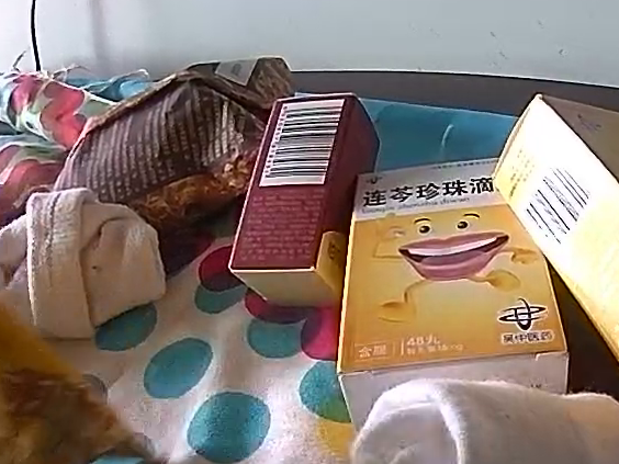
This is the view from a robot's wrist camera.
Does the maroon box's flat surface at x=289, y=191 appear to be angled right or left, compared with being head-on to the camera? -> Left.
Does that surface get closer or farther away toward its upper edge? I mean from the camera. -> Farther away.
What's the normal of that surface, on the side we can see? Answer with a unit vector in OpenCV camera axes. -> x=-0.35, y=-0.46, z=-0.82
